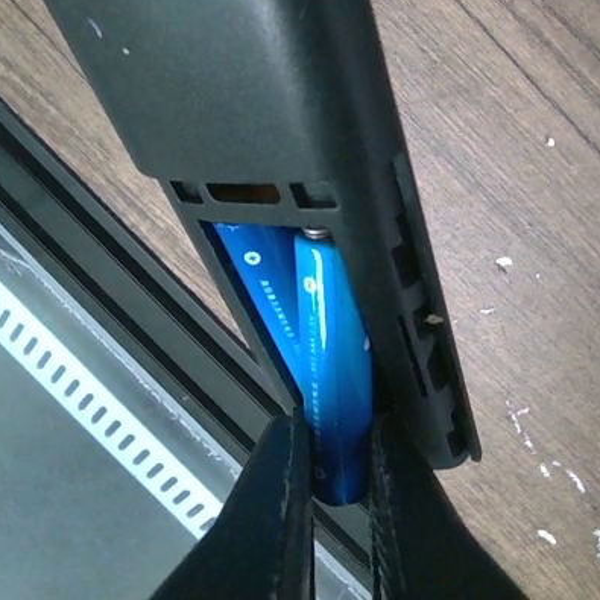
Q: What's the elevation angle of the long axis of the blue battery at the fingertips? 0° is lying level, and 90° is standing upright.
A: 3 degrees
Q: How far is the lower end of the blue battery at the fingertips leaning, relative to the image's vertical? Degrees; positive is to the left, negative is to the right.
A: -5
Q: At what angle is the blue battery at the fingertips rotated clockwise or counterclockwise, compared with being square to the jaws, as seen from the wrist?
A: CCW by 3 degrees
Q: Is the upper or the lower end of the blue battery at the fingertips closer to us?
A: upper
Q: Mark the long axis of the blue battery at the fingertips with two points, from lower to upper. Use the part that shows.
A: x=346, y=504 and x=320, y=229
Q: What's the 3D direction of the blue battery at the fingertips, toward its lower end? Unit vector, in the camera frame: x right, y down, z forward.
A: (0.10, 0.87, 0.48)
